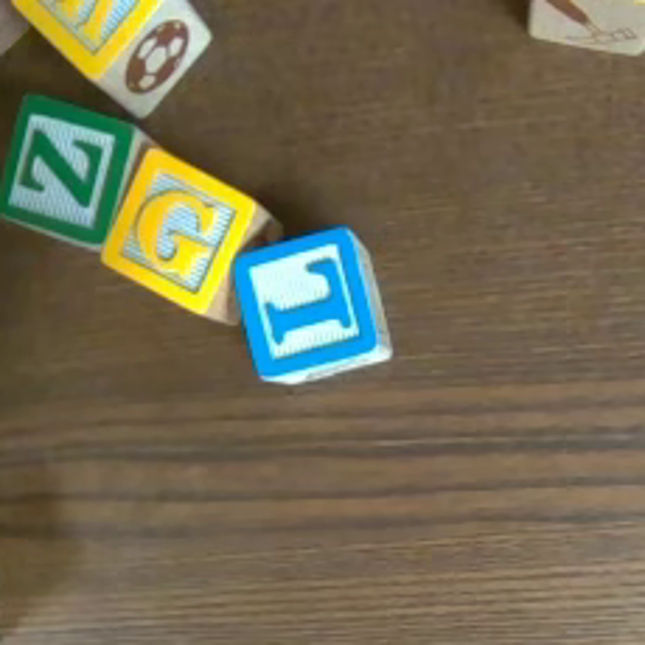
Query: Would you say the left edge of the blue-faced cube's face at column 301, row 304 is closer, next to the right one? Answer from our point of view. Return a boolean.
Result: false
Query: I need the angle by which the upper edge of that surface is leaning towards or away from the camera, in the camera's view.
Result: 7° away
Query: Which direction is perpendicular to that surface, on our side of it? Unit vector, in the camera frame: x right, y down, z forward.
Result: (-0.20, -0.10, -0.97)
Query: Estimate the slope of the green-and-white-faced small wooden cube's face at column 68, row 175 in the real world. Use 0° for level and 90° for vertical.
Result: 1°
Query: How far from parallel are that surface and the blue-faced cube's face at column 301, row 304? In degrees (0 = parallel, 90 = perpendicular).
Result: 0°
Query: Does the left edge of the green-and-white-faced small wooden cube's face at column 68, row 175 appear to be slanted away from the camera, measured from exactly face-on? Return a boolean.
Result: true
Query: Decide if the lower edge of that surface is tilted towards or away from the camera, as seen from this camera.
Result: towards
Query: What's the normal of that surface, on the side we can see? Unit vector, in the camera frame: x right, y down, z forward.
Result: (-0.20, -0.09, -0.98)
